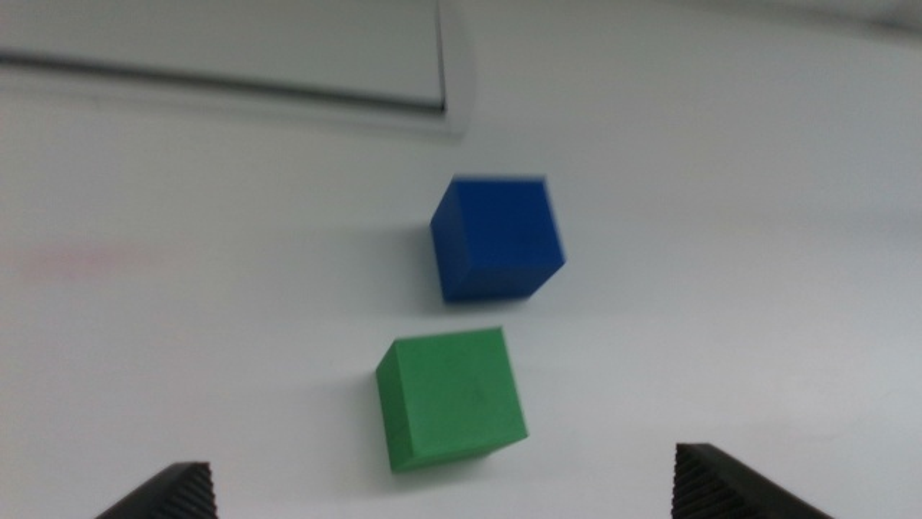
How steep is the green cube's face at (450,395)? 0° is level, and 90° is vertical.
1 deg.
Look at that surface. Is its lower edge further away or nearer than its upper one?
Nearer.
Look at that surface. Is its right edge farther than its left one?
Yes.
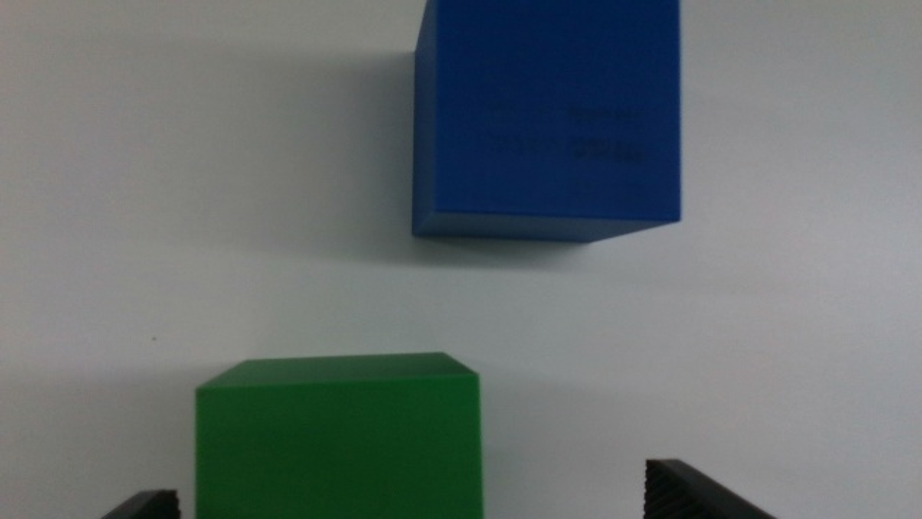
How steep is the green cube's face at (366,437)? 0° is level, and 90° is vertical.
5 deg.
